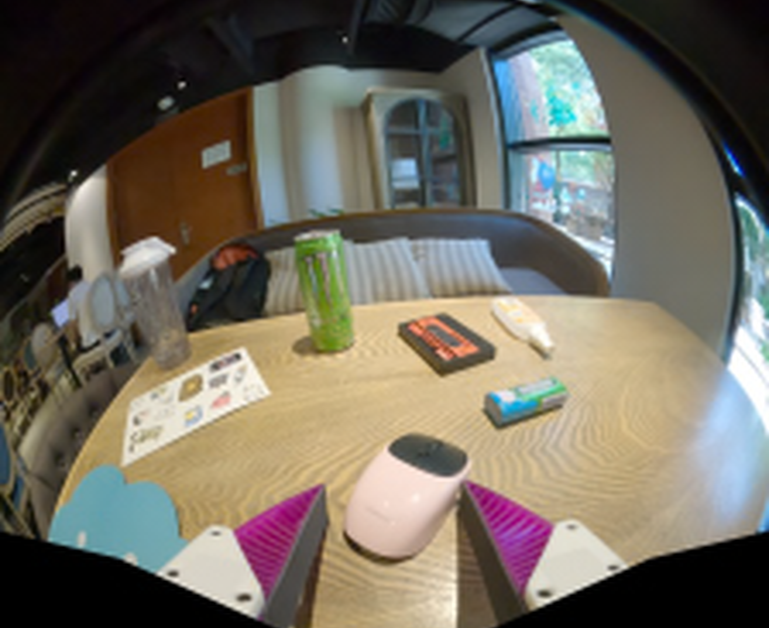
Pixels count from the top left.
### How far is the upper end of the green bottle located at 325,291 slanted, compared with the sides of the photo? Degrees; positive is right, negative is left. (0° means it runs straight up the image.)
-9

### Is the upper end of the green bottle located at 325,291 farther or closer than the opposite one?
Closer.

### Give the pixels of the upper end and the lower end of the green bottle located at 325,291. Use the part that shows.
316,231 and 335,351

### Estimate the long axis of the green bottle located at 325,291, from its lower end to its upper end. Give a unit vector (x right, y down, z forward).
[-0.08, -0.93, -0.37]

